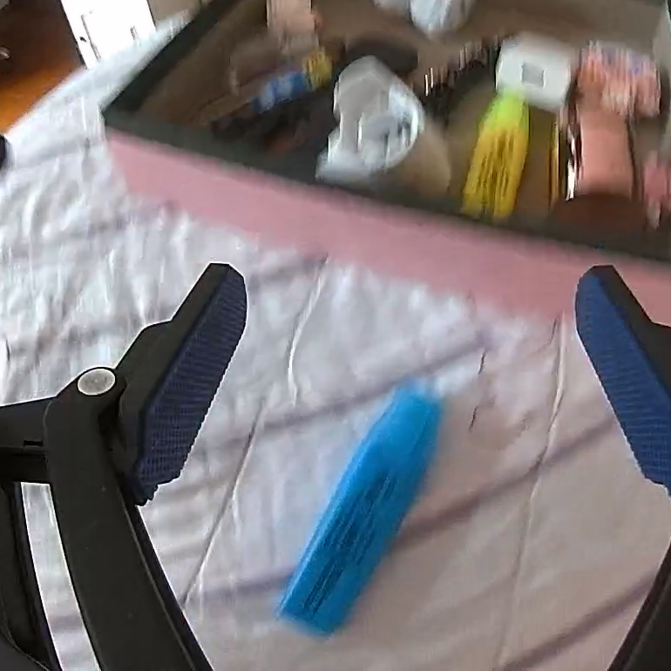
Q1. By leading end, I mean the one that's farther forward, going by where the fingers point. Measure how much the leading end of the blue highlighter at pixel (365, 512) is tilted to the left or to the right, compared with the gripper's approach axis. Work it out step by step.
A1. Ends: upper (427, 394); lower (299, 624)
Axis, lower to upper (right, down, forward): x=0.49, y=-0.82, z=0.30
Fingers: x=0.12, y=-0.59, z=0.80
Result: 28 deg right

